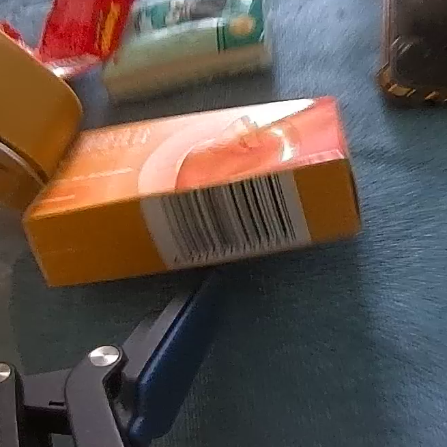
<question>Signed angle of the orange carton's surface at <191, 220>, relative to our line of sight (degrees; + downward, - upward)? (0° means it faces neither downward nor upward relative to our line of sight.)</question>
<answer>22</answer>
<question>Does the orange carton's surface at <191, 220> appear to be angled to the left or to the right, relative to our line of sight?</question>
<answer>Left</answer>
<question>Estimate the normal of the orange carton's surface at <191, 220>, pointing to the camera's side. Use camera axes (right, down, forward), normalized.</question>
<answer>x=-0.11, y=0.38, z=-0.92</answer>
